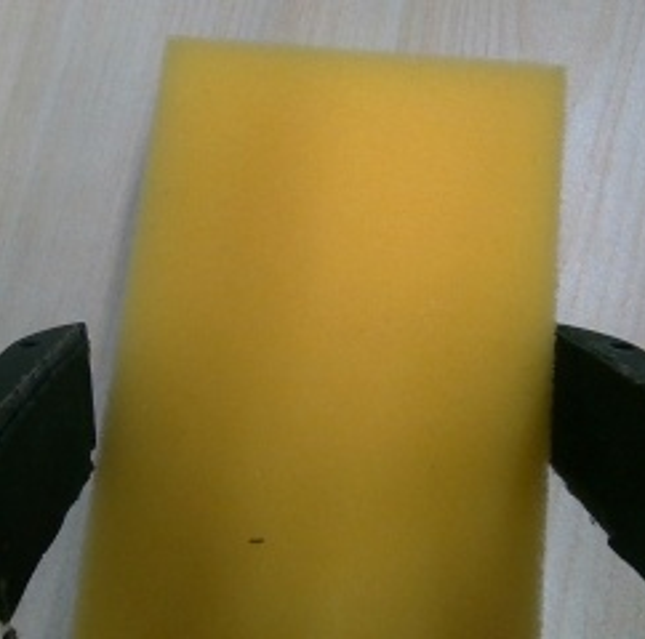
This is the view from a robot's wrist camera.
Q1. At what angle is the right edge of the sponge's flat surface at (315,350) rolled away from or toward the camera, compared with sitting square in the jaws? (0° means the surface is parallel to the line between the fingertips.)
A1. 2° toward the camera.

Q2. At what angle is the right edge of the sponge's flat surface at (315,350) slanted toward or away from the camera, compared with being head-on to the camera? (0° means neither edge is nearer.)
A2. 3° away from the camera.

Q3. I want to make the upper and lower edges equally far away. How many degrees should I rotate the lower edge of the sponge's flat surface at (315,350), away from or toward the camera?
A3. Turn it 6° away from the camera.

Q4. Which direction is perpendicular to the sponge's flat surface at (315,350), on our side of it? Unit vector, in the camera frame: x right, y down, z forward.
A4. (0.06, -0.16, -0.99)

